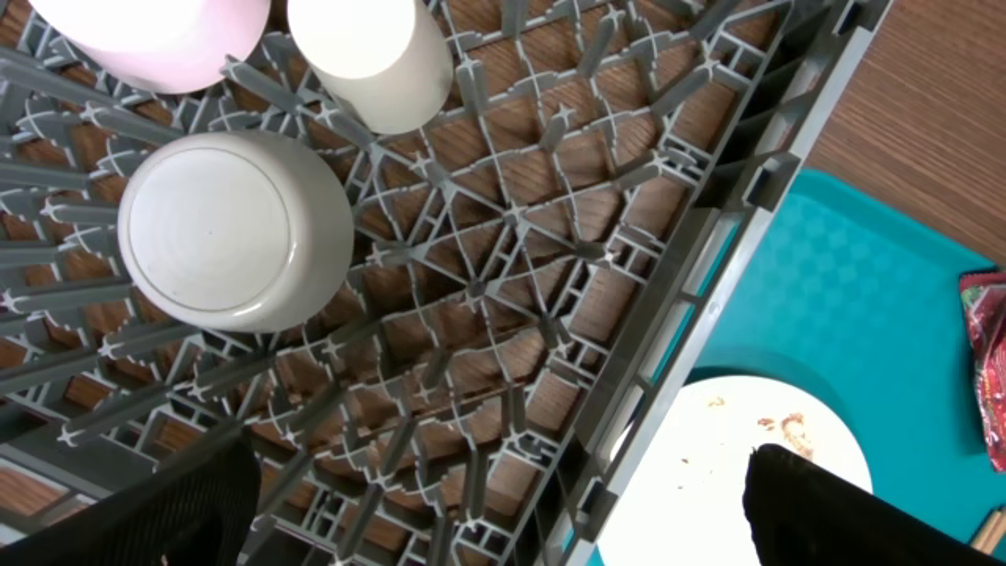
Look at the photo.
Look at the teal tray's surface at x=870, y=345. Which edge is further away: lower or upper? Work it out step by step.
Normal (right, down, forward): x=0.00, y=0.08, z=-1.00
Result: Lower.
